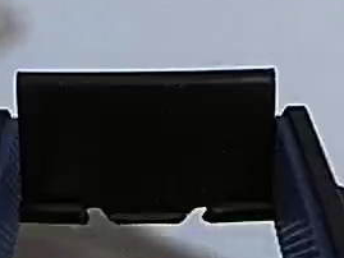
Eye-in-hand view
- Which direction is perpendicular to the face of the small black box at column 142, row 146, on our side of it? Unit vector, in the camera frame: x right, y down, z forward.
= (0.01, 0.26, -0.97)
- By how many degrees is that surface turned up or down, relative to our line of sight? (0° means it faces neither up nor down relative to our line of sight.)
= Down by 16°.
